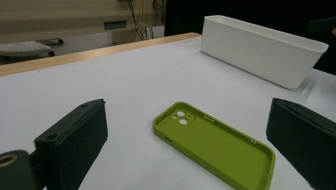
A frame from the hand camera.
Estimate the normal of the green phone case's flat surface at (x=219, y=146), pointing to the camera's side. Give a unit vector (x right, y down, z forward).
x=0.09, y=-0.80, z=-0.59
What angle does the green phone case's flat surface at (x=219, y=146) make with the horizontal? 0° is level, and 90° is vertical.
1 deg
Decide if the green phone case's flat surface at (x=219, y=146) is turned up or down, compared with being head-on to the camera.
up
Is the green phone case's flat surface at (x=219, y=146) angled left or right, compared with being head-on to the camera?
right
